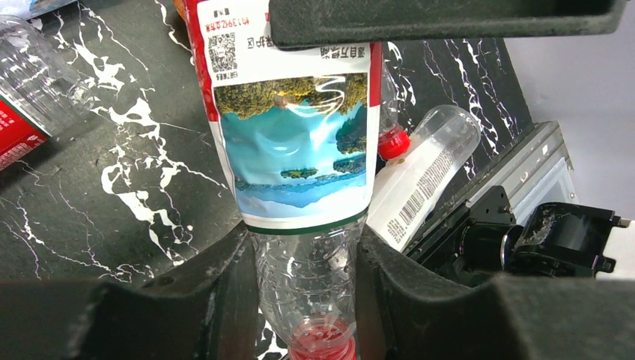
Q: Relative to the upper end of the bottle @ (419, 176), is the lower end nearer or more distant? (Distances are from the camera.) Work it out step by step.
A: Ends: lower (376, 236); upper (466, 111)
Axis, upper to lower (right, down, forward): x=-0.61, y=0.69, z=-0.38
Result: Nearer.
